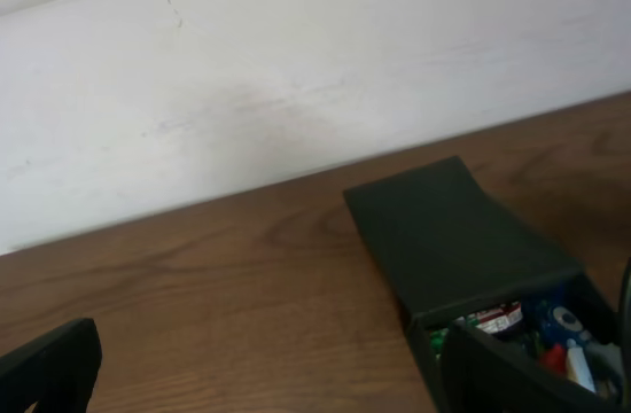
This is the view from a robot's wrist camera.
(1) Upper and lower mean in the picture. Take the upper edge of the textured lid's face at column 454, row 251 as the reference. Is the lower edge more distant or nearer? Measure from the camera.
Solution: Nearer.
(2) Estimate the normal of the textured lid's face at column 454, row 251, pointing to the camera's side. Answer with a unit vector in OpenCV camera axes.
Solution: (-0.15, -0.78, -0.61)
